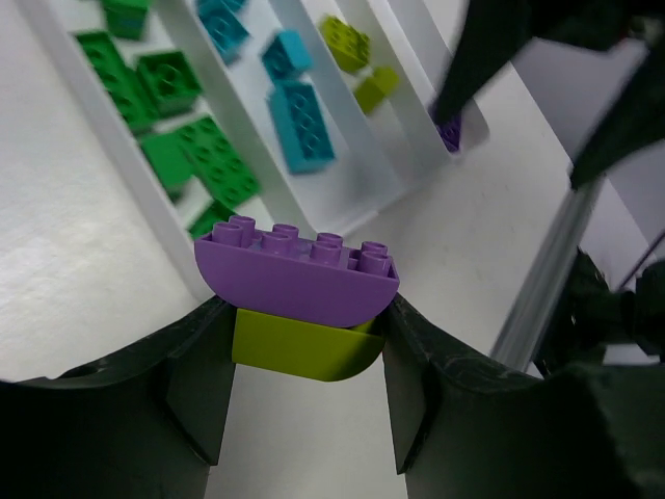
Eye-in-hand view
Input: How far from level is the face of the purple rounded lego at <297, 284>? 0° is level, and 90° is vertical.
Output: 48 deg.
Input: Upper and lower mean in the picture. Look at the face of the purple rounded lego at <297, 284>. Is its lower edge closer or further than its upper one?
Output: Further.
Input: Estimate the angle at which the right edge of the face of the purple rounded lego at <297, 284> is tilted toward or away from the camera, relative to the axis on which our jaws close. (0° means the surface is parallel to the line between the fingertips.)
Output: Toward the camera by 4 deg.
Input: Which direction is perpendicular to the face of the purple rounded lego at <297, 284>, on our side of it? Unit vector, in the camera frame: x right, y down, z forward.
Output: [-0.05, 0.31, -0.95]
